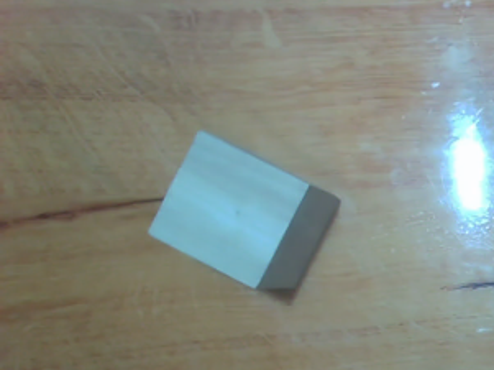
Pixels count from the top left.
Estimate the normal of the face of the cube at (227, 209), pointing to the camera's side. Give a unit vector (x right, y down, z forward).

(-0.37, -0.09, -0.93)

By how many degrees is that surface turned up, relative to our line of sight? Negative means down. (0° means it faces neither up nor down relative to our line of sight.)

4

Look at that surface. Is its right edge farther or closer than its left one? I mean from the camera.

Closer.

